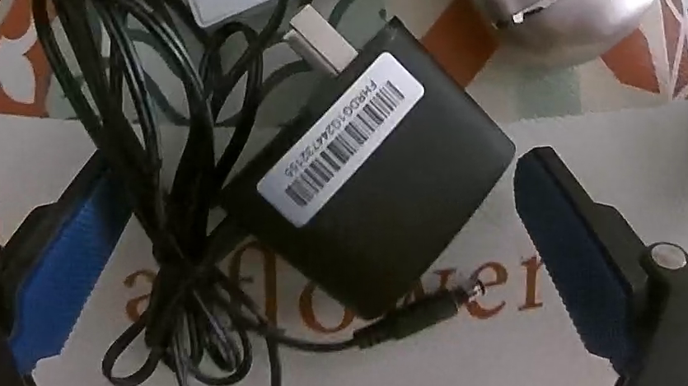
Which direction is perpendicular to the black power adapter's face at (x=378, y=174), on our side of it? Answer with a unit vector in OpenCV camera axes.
(0.26, 0.10, -0.96)
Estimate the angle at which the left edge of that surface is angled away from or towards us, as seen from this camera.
19° towards.
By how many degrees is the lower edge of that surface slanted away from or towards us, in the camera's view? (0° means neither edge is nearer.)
4° away.
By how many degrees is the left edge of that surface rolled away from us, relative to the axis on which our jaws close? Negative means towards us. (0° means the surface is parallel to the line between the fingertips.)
-12
